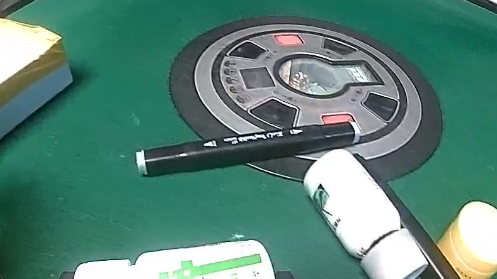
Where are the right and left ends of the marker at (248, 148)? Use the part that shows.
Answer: (359, 131) and (137, 167)
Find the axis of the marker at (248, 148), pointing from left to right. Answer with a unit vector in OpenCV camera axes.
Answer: [0.96, -0.15, 0.22]
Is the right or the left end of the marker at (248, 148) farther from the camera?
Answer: Right.
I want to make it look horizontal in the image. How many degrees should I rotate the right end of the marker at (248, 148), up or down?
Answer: Turn it down by 9°.
